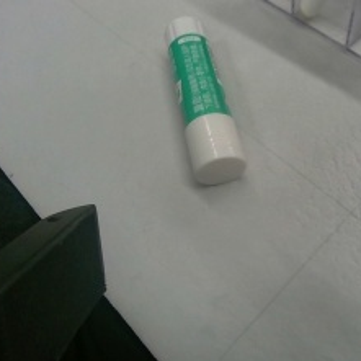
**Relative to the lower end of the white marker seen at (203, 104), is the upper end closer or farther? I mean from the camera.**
Farther.

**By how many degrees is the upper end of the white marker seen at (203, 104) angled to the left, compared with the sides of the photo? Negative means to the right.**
14

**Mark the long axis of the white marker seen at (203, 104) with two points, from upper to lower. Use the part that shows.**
(181, 17) and (223, 182)

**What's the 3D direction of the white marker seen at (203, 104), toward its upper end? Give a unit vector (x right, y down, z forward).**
x=-0.17, y=-0.87, z=0.47

